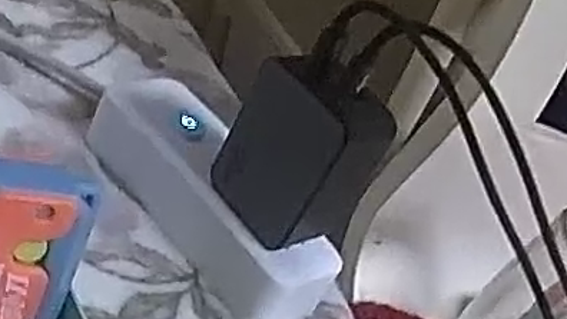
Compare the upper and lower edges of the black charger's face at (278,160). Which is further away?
Lower.
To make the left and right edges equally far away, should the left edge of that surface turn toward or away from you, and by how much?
Turn it 37 degrees toward me.
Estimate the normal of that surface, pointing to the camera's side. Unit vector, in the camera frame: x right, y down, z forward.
x=-0.59, y=0.18, z=-0.79
